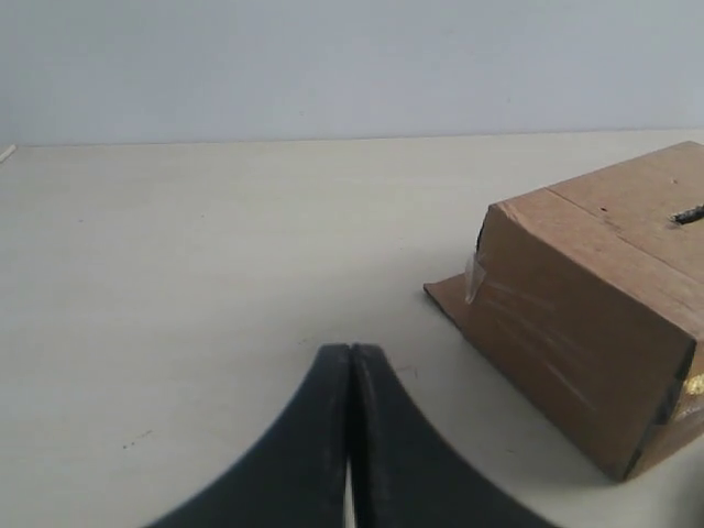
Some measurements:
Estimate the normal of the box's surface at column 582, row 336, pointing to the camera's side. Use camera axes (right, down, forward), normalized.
(-0.88, 0.22, -0.42)

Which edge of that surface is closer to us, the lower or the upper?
Upper.

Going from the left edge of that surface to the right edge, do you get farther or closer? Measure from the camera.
Closer.

